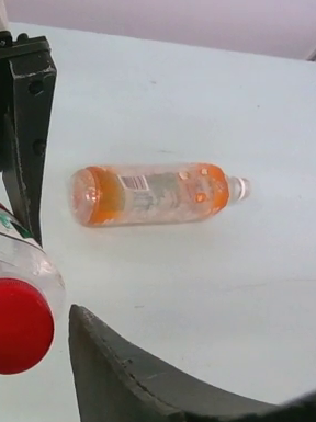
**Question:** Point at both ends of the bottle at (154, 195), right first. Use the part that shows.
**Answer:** (250, 191) and (69, 198)

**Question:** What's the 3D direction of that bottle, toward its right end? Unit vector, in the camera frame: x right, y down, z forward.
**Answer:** [0.85, -0.03, 0.52]

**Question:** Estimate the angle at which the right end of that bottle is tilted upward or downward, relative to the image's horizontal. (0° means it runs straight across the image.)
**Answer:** up by 2°

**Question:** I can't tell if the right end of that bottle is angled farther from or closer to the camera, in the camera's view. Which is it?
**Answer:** farther

